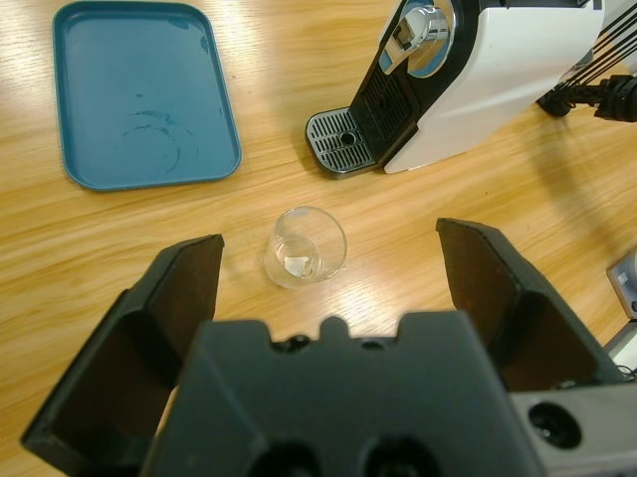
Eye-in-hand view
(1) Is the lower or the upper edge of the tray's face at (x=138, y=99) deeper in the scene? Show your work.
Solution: Normal (right, down, forward): (0.29, -0.27, -0.92)
Result: upper
